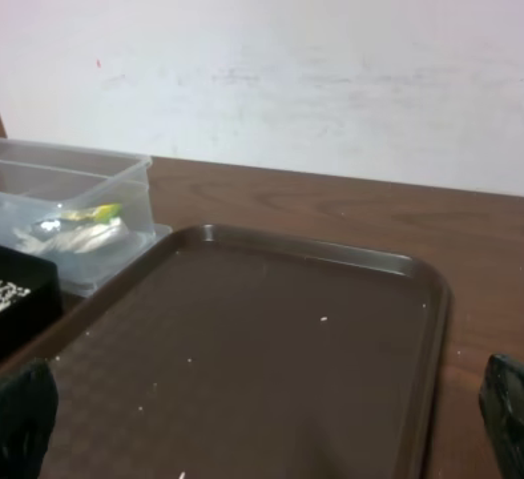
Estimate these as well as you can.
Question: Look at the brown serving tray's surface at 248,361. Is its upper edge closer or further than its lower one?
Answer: further

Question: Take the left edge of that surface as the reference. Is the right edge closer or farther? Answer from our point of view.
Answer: closer

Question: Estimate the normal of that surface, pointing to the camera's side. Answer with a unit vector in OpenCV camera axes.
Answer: x=-0.08, y=-0.86, z=-0.50

